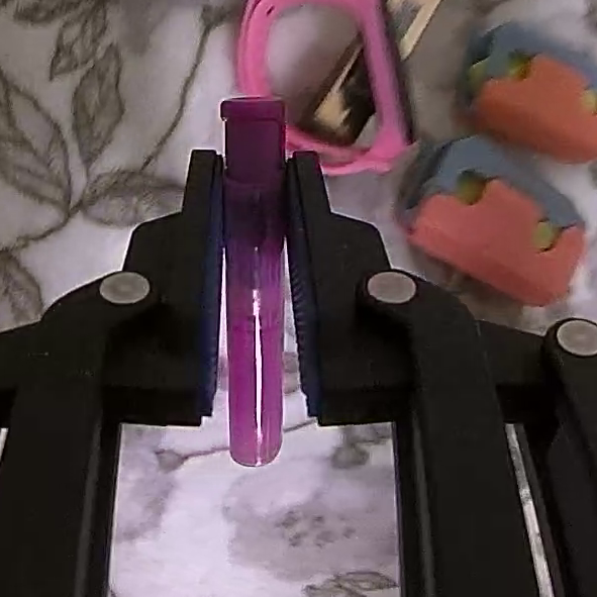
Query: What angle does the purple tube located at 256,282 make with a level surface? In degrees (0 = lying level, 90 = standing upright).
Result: 12°.
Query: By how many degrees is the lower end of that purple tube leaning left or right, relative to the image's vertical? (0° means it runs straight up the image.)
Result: 0°.
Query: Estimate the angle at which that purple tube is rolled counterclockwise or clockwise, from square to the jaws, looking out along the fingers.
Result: 1° counterclockwise.
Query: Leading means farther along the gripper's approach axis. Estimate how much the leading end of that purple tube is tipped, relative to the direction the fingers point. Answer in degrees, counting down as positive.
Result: -71
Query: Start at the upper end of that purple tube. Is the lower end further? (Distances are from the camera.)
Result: Yes.
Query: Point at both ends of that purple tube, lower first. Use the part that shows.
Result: 255,465 and 255,97
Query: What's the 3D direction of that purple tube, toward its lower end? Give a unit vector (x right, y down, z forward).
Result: x=-0.01, y=0.92, z=0.39
